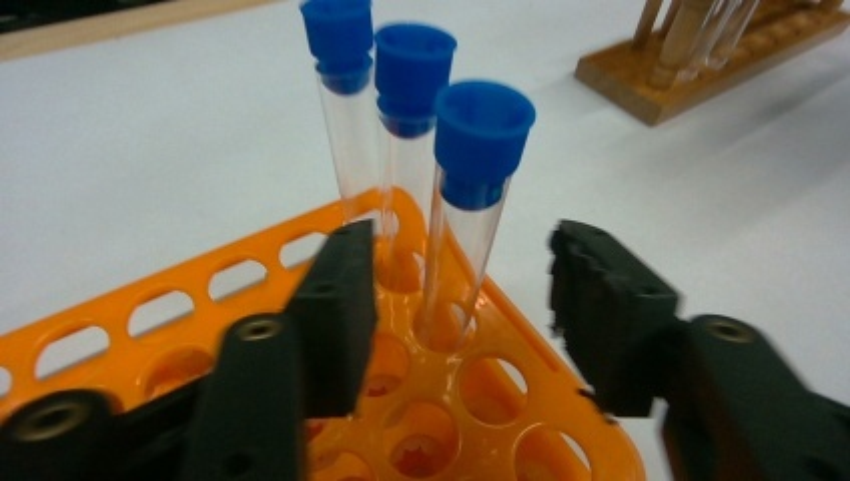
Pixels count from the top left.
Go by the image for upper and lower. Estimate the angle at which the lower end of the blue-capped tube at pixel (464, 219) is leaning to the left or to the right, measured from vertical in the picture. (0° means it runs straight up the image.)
11 deg left
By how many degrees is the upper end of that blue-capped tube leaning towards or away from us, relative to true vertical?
1 deg away
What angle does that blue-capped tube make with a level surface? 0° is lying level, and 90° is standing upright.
88 deg
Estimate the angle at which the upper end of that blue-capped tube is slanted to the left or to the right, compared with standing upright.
2 deg right
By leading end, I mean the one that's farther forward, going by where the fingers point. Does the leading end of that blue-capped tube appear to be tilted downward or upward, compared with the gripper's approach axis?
down
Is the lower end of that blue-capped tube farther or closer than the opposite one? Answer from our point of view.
farther
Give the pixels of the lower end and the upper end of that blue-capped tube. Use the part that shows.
(439, 350) and (489, 82)
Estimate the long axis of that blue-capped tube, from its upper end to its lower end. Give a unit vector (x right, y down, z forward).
x=-0.06, y=0.64, z=0.77
